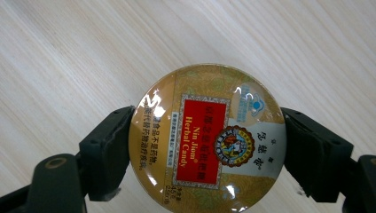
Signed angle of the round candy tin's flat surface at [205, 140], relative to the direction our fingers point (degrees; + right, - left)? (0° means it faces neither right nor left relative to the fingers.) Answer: 0
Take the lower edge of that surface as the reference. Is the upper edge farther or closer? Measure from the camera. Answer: Closer
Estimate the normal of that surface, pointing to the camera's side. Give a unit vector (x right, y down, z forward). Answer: (0.01, 0.08, -1.00)
